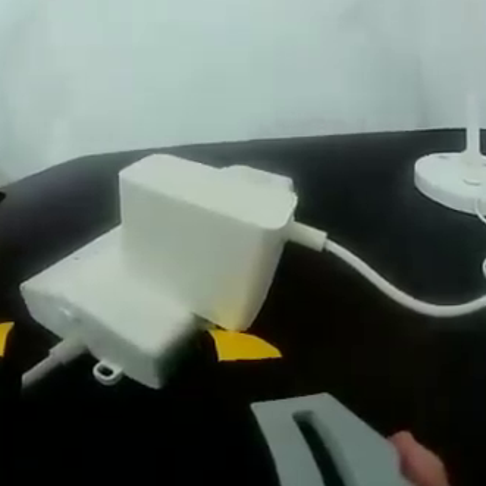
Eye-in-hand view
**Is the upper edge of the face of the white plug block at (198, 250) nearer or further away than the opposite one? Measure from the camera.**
nearer

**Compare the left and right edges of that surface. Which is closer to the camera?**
right

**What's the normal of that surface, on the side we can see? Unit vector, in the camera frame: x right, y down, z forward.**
x=-0.37, y=0.49, z=-0.79

